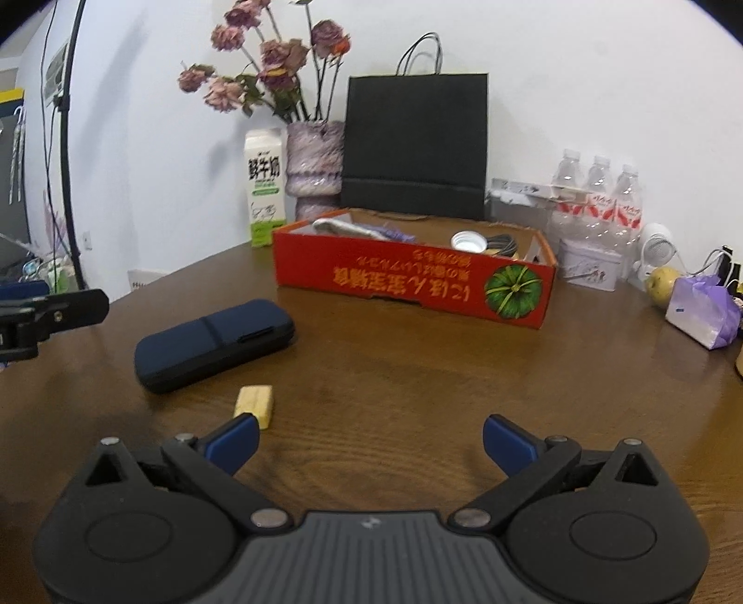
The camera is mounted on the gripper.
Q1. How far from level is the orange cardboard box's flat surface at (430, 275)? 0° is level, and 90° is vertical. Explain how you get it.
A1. Normal (right, down, forward): (-0.36, 0.39, -0.85)
Up: (0.01, -0.92, -0.39)
Result: 88 degrees

